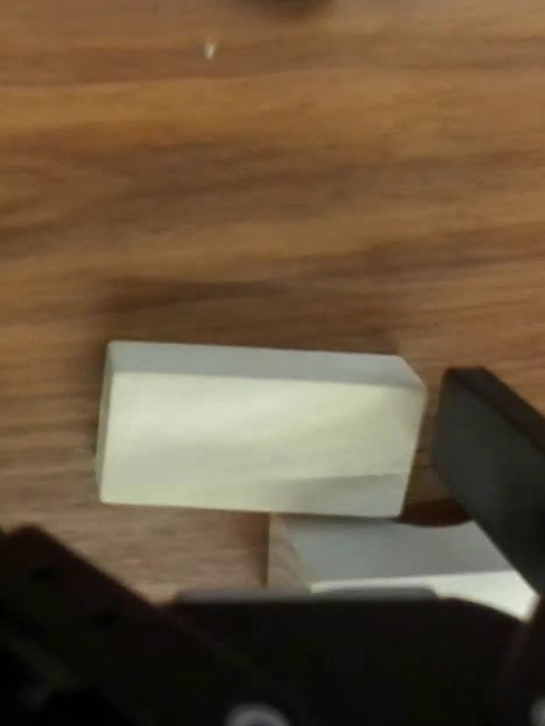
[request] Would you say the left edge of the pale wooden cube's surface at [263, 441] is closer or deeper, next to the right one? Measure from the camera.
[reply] closer
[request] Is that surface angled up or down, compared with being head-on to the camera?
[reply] down
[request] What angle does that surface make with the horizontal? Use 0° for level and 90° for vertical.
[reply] 3°
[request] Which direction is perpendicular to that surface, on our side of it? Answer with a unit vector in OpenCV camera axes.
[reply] [0.19, 0.42, -0.89]
